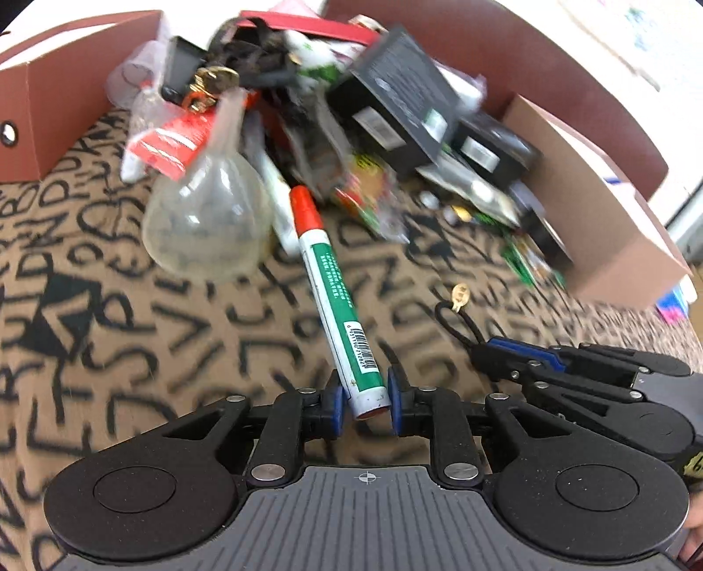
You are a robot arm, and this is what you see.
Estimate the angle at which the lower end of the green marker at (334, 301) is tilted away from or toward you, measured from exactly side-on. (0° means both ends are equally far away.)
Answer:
toward me by 34°
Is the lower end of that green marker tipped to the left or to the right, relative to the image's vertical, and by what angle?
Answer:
to the right by 19°
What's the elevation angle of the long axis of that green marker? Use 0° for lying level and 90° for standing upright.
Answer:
0°
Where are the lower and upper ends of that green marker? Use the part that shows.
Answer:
(375, 415) and (295, 186)
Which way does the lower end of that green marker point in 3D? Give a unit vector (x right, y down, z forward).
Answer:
[0.31, 0.80, -0.51]
